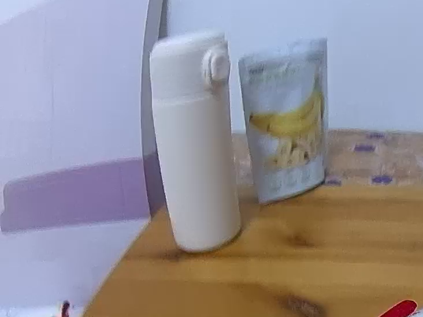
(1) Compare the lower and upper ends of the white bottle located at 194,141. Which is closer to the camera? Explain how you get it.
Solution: Ends: upper 193,33; lower 207,250
Axis, lower to upper (right, down, forward): (-0.10, -0.93, -0.36)
Result: upper
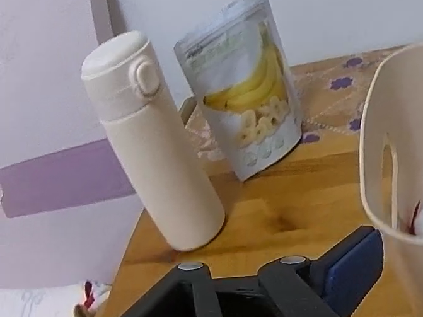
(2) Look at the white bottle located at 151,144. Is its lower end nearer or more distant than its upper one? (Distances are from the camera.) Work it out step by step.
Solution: Ends: lower 206,243; upper 108,40
Axis, upper to lower (right, down, forward): (0.38, 0.77, 0.51)
Result: more distant
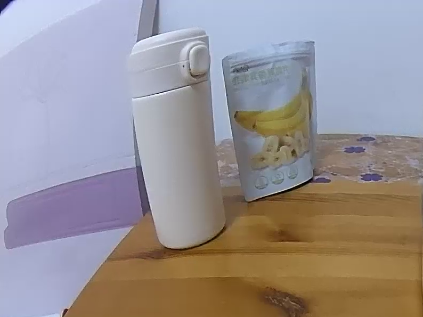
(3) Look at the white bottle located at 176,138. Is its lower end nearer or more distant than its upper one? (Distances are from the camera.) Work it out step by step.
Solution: Ends: lower 195,245; upper 170,31
Axis, upper to lower (right, down, forward): (0.15, 0.93, 0.32)
Result: more distant
